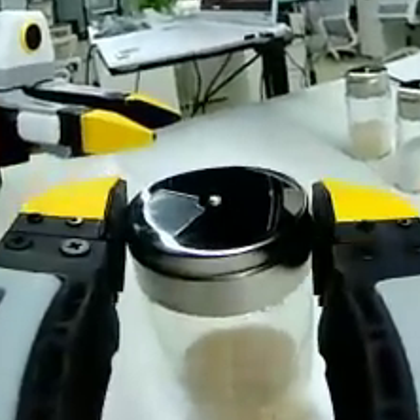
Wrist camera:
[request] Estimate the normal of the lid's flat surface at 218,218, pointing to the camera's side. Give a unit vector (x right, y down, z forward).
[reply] [-0.08, -0.80, -0.59]
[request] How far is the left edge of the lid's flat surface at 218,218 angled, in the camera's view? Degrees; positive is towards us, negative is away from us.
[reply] -7
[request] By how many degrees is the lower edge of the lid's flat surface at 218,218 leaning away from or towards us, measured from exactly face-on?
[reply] Towards by 52°
